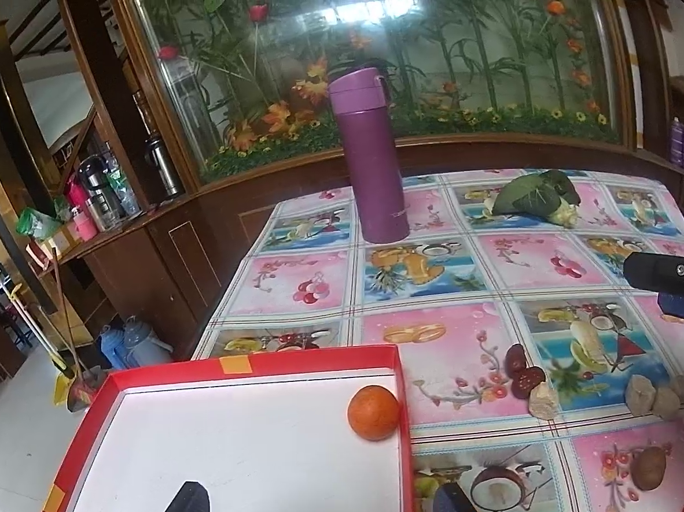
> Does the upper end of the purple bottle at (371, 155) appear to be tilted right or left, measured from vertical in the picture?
left
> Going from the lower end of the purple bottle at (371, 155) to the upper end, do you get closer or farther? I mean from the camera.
closer
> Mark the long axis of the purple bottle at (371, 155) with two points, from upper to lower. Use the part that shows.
(350, 70) and (387, 243)
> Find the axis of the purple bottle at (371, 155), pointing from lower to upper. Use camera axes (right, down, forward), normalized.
x=-0.21, y=-0.87, z=-0.45
